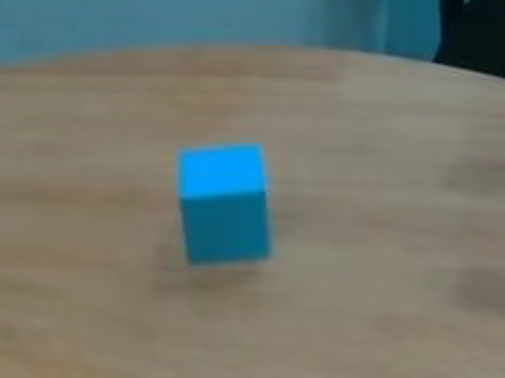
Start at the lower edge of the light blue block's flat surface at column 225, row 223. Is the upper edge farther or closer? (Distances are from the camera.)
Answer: Closer
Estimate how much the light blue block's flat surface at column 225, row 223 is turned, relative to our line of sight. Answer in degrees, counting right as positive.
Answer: 4
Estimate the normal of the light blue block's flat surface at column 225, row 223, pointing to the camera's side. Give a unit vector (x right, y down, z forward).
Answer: (0.09, 0.59, -0.80)
